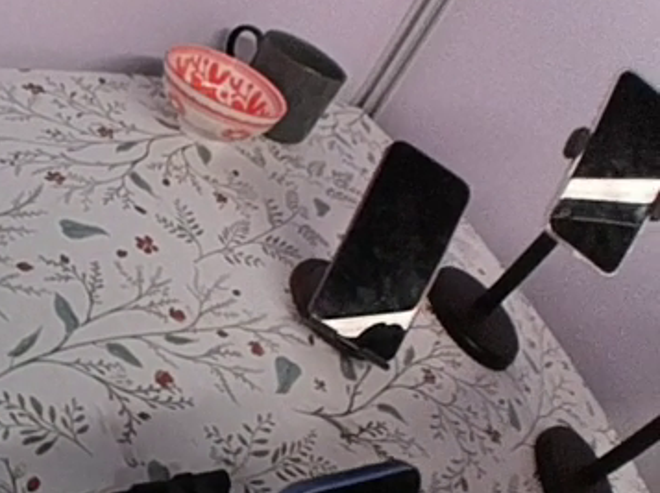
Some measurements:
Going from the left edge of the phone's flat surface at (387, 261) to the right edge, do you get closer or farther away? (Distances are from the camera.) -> Farther away
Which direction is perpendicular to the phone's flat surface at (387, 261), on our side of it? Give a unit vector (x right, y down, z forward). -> x=0.25, y=-0.10, z=-0.96
